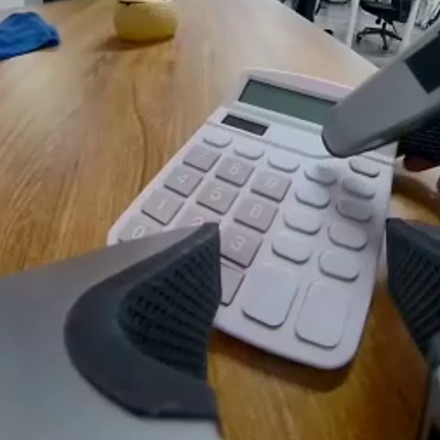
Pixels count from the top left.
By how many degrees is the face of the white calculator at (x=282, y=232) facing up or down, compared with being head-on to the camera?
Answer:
21 deg up
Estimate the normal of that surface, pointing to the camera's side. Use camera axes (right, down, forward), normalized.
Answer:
x=-0.17, y=-0.40, z=-0.90
